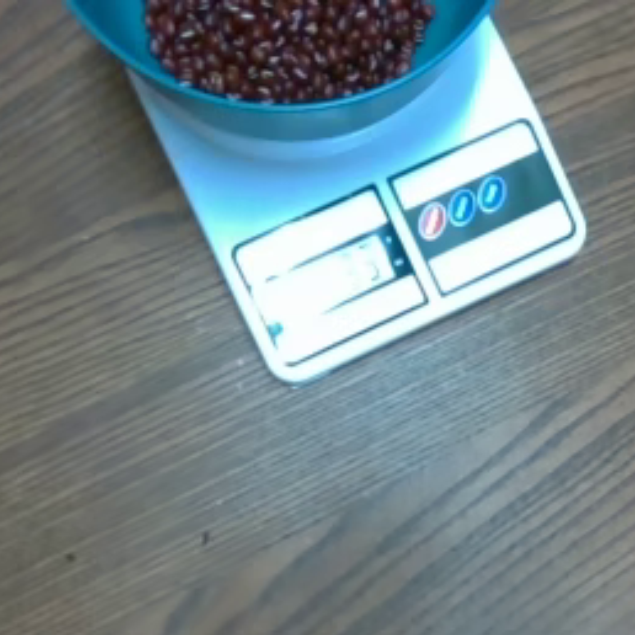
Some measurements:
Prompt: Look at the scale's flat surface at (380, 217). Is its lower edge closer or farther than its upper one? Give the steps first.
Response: Normal (right, down, forward): x=-0.01, y=-0.13, z=-0.99
Result: Closer.

